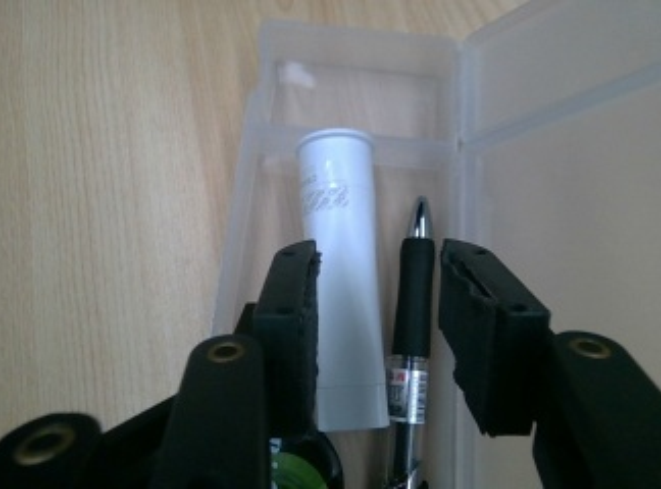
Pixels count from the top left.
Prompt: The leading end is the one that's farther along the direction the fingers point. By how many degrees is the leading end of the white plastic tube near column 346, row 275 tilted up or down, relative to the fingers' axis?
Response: 63° up

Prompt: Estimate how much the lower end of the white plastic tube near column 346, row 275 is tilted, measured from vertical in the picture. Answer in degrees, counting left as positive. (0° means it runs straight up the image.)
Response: -6

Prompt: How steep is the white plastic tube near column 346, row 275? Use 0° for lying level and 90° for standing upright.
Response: 5°

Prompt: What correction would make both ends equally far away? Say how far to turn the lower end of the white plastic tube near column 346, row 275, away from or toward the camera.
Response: Turn it 6° away from the camera

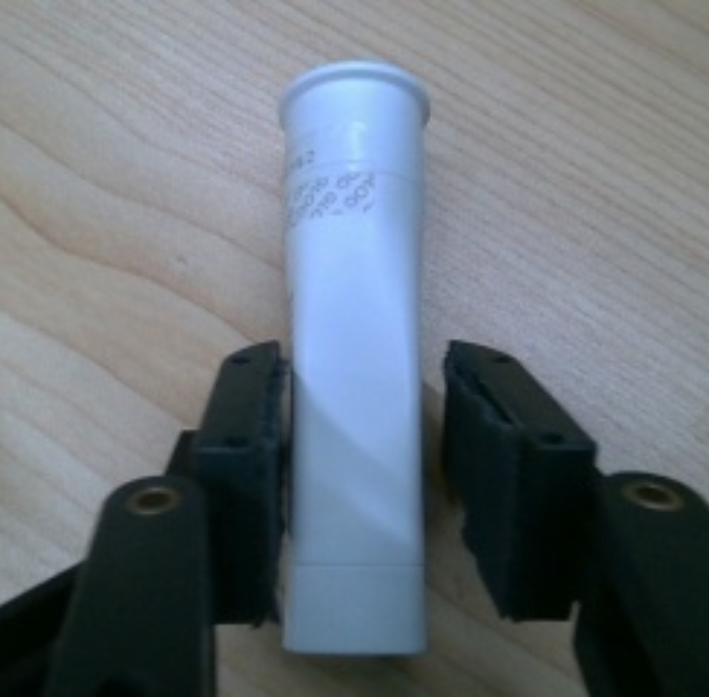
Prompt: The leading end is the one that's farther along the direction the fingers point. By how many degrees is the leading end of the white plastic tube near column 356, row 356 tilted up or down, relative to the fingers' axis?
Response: 61° up

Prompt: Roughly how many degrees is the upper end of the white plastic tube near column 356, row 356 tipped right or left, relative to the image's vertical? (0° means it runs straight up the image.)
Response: 0°

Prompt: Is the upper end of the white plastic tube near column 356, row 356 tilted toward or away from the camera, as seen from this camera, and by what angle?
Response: 12° away

